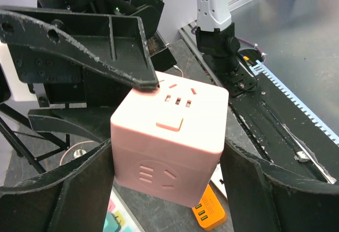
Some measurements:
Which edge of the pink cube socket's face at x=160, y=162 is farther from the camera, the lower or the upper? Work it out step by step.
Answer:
Normal (right, down, forward): [-0.25, 0.55, -0.79]
Result: Lower
